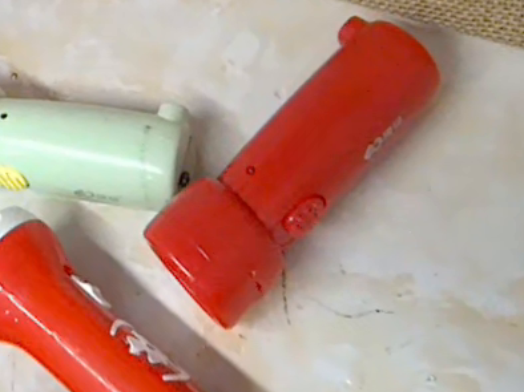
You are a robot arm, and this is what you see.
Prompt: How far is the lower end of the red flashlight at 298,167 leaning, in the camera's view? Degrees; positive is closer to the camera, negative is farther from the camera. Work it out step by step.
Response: Ends: lower 185,290; upper 415,39
Axis, upper to lower (right, down, forward): [-0.68, 0.70, -0.24]
Result: 17

